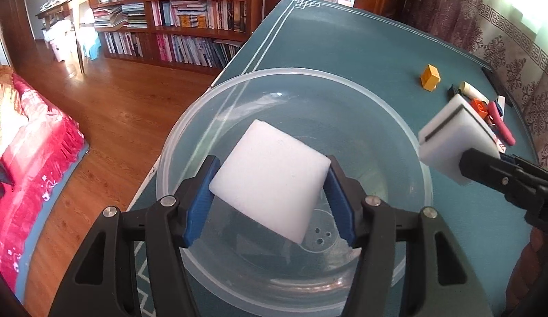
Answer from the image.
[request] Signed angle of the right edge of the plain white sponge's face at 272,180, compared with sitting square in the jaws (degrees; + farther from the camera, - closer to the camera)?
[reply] 6
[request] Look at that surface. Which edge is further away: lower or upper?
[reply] upper
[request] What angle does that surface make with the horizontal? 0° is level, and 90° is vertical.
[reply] 12°
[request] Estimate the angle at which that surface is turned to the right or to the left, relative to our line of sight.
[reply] 7° right
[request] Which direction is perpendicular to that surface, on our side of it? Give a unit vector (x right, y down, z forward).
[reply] x=0.13, y=-0.32, z=-0.94
